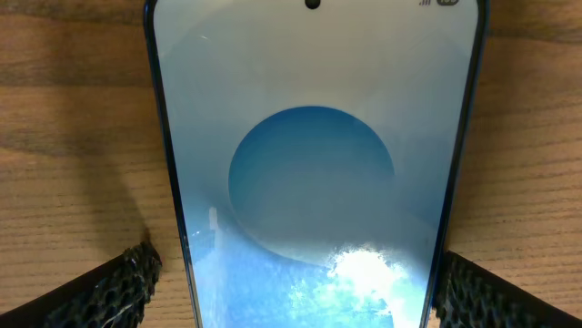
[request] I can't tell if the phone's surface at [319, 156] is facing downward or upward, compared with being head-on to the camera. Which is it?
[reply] down
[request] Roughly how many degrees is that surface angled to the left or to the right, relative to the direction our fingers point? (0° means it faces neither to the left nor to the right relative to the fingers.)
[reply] 0°
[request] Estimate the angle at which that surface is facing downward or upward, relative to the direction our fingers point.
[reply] 6° up
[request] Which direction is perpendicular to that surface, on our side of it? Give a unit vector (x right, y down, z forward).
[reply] (0.00, 0.35, -0.94)
